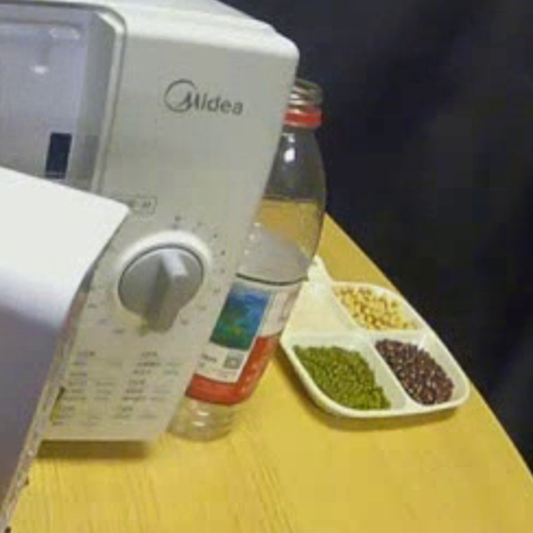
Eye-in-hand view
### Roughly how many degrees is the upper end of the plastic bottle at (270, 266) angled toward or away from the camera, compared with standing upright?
Away by 9 degrees

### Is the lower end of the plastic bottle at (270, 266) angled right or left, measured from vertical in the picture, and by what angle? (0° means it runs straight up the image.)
Left by 19 degrees

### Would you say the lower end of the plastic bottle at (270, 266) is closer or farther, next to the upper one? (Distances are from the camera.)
Farther

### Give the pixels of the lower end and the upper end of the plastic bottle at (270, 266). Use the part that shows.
(196, 442) and (318, 84)

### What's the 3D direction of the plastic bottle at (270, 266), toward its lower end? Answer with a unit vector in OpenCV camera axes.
x=-0.29, y=0.89, z=0.35

